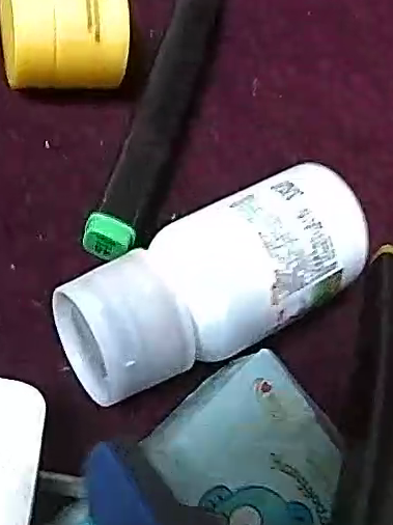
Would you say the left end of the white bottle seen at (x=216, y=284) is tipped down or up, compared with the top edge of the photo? down
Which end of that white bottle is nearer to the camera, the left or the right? the left end
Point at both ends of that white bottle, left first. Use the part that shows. (x=68, y=359) and (x=358, y=202)
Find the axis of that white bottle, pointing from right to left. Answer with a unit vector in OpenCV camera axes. x=-0.82, y=0.40, z=-0.40
